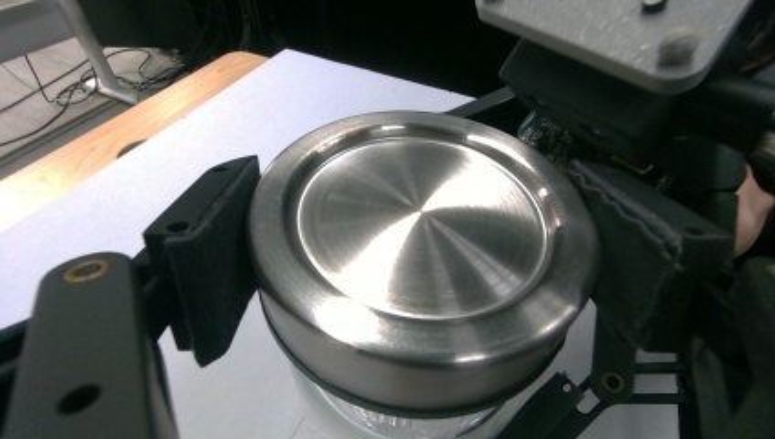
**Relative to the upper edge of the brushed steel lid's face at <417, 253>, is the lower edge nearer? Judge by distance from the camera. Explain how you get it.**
Normal (right, down, forward): x=0.02, y=-0.66, z=-0.75
Result: yes

